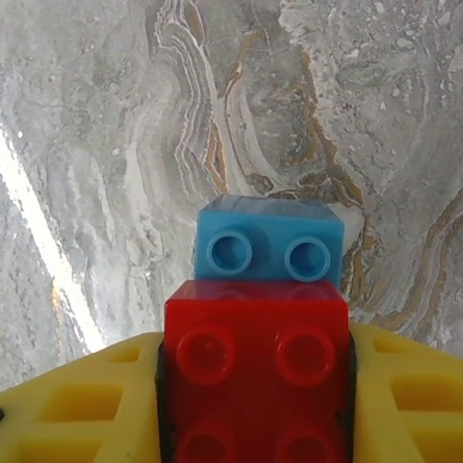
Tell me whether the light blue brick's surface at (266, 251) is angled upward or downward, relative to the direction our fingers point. Up
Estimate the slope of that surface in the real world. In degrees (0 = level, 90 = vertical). 3°
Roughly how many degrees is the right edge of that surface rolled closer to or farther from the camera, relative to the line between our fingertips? Closer by 2°
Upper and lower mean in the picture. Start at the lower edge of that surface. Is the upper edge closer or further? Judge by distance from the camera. Closer
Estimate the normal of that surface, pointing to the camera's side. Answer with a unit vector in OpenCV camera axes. x=-0.08, y=0.11, z=-0.99
